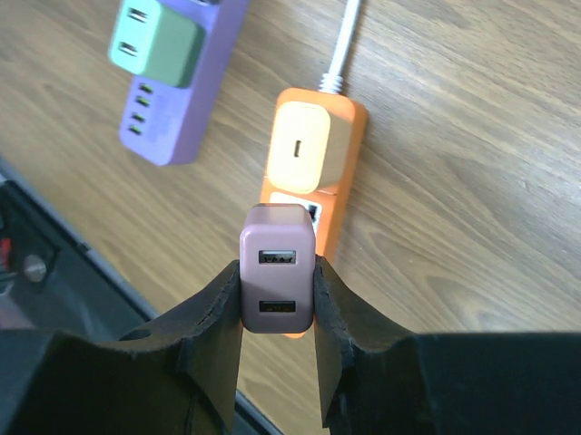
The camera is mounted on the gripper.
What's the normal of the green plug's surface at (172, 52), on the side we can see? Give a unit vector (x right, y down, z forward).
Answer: x=0.84, y=0.49, z=-0.25
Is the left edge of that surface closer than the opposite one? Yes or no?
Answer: Yes
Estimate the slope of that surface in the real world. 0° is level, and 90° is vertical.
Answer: 88°
